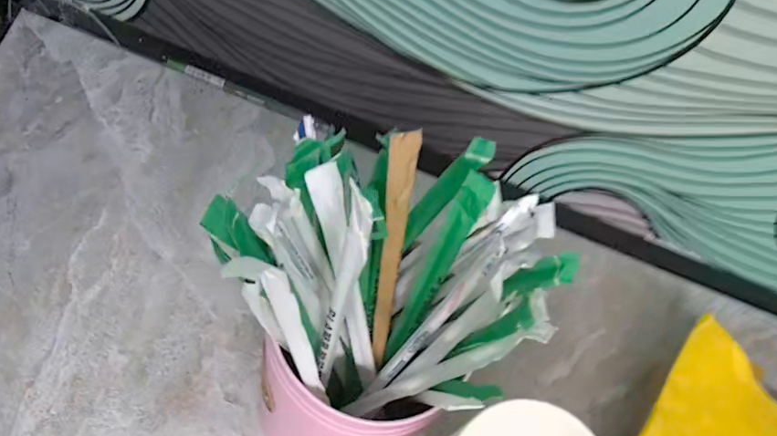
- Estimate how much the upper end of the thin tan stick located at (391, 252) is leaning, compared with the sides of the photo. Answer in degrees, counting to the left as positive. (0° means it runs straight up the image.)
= -7
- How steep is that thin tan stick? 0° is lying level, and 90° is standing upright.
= 64 degrees
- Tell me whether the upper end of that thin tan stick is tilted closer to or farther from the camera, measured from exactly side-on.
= Closer to the camera
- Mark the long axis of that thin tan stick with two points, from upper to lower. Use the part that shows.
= (407, 128) and (377, 366)
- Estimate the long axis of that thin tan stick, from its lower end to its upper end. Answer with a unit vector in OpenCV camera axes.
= (0.11, -0.85, -0.52)
